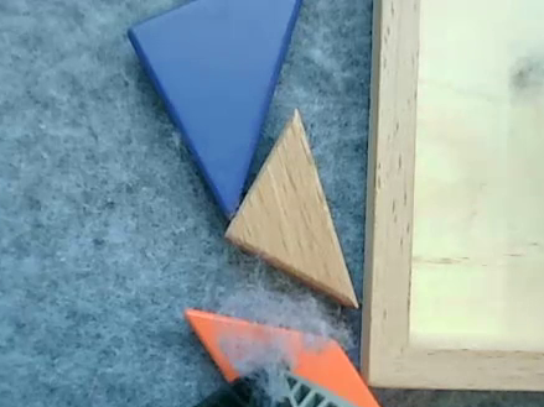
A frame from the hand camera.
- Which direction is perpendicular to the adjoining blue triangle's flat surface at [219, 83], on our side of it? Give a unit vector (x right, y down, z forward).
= (0.11, -0.24, -0.97)
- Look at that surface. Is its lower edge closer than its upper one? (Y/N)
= Y
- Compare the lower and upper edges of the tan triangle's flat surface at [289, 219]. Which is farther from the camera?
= Upper.
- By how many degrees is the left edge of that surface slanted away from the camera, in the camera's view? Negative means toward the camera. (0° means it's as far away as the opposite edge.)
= -5
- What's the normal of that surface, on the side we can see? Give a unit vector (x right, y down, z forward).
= (0.06, -0.25, -0.97)
